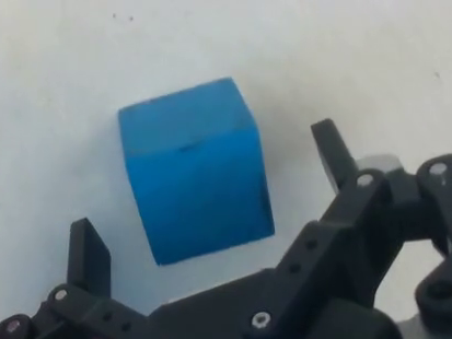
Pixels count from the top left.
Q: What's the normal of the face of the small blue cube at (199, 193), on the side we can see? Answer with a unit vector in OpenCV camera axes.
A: x=0.16, y=0.45, z=-0.88
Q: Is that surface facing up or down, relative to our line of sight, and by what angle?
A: 29° down
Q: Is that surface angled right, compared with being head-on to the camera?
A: Yes
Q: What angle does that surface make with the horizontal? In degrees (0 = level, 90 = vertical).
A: 2°
